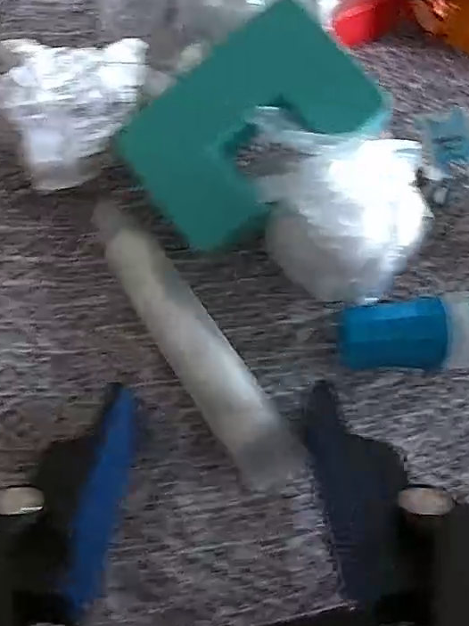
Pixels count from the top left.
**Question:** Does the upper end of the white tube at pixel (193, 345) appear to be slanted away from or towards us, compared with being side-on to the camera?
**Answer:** away from us

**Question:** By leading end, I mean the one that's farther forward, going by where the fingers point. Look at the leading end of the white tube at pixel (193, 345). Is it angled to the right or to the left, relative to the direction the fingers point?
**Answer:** to the left

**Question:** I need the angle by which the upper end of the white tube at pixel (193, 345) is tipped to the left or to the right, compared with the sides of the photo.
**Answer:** to the left by 33°

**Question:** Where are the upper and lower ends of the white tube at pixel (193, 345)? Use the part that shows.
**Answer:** (100, 200) and (290, 486)

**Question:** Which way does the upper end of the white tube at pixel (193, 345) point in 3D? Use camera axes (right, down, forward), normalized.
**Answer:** (-0.54, -0.76, 0.35)

